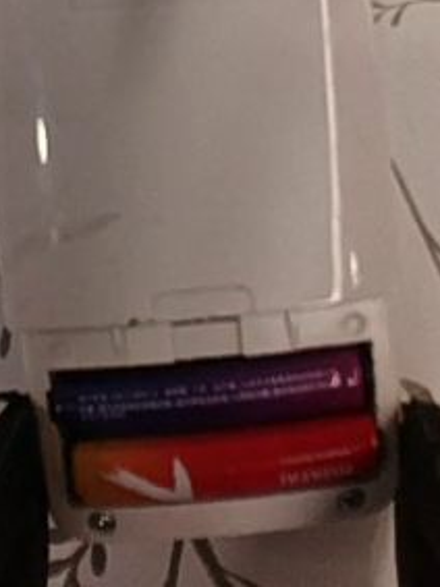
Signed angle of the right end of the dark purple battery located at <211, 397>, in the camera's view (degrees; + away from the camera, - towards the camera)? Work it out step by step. Ends: right <371, 374>; left <50, 410>
Axis, left to right (right, down, forward): (0.99, -0.12, 0.01)
Result: -1
